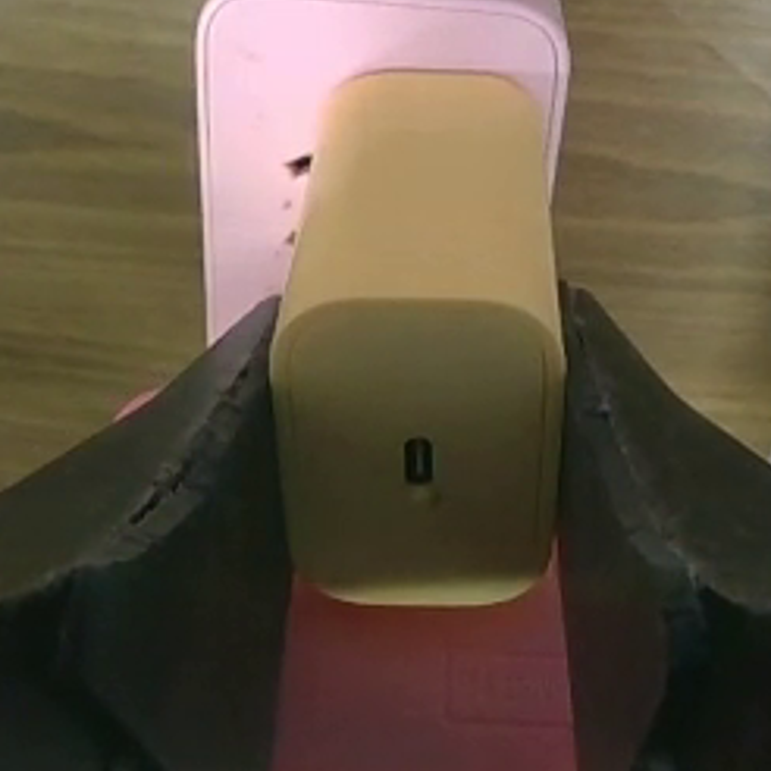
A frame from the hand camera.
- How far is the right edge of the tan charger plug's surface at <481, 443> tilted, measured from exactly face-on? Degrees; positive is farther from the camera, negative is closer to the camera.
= 0
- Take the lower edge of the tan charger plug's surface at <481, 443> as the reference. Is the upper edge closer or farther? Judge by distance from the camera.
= closer
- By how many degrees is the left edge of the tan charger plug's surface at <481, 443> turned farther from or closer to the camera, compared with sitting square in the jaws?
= 0 degrees
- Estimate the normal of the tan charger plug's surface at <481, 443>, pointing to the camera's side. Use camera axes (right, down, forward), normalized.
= (-0.06, 0.61, -0.79)
